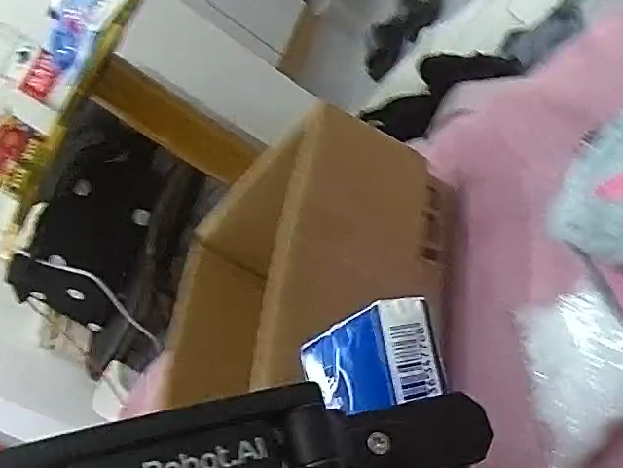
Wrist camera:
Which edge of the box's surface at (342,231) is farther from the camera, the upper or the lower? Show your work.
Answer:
Normal (right, down, forward): x=0.47, y=-0.50, z=-0.73
Result: upper
